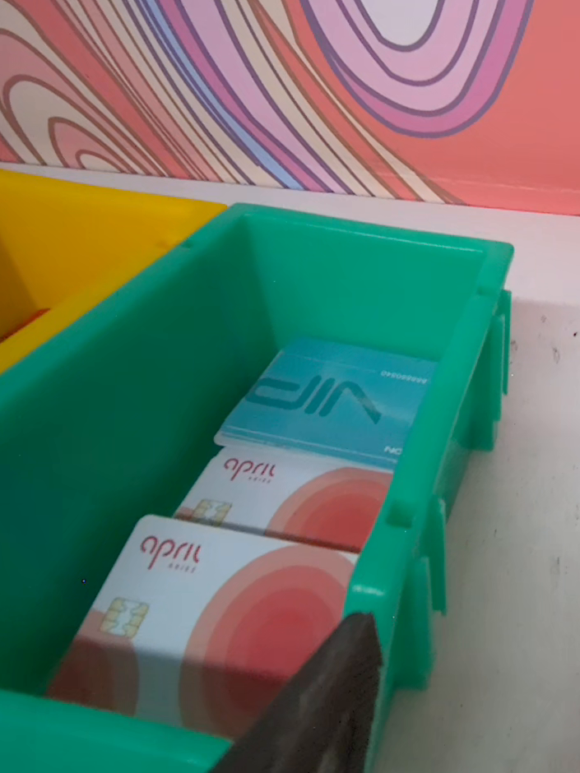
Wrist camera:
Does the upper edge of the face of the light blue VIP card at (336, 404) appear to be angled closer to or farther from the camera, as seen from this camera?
farther
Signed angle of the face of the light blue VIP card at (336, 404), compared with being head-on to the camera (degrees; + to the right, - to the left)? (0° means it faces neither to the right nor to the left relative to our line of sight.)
-12
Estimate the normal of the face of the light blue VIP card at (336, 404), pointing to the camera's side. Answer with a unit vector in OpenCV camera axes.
(-0.19, -0.72, -0.67)
